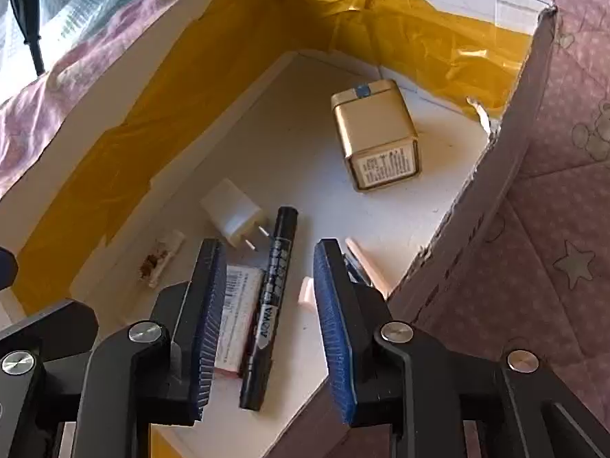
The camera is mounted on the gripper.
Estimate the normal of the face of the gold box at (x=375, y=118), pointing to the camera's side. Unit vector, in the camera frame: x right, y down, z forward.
(-0.30, -0.37, -0.88)
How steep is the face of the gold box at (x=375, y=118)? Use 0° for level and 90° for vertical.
2 degrees.
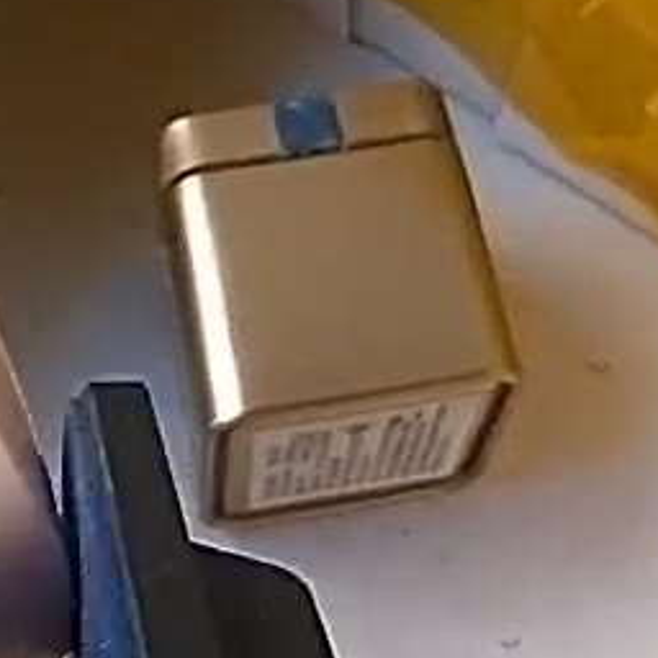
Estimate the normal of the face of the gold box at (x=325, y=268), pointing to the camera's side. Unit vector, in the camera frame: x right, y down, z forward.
(0.06, -0.40, -0.91)
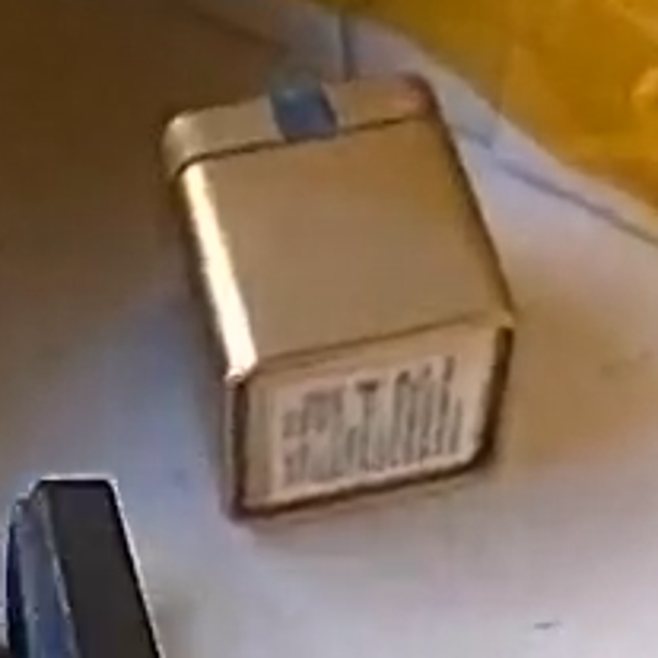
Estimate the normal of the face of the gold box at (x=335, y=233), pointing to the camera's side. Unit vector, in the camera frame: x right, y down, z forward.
(-0.01, -0.55, -0.83)
